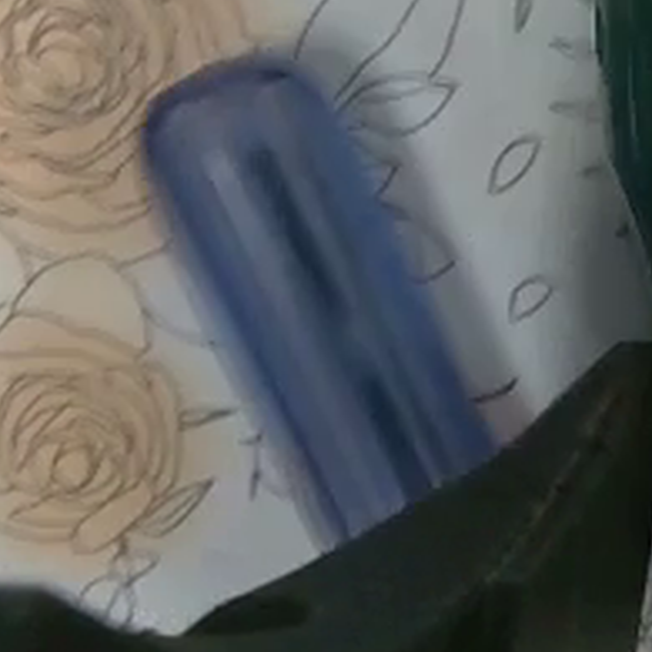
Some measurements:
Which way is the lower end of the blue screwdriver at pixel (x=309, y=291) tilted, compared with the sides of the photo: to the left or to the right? right
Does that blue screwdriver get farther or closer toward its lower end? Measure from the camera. farther
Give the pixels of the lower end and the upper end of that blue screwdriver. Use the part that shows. (x=405, y=511) and (x=213, y=65)
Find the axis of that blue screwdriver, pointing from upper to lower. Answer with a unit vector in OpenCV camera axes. (0.38, 0.90, 0.20)
